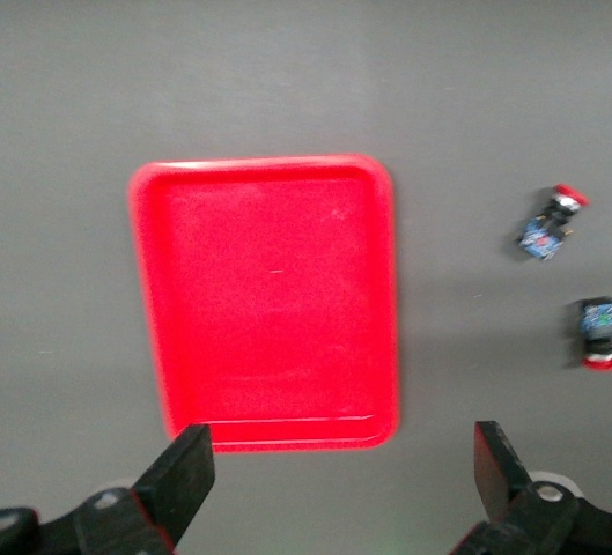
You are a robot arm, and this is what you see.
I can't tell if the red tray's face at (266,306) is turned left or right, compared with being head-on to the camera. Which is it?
left
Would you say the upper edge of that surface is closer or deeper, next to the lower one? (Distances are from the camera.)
closer
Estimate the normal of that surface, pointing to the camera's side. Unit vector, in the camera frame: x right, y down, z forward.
(-0.14, 0.23, -0.96)
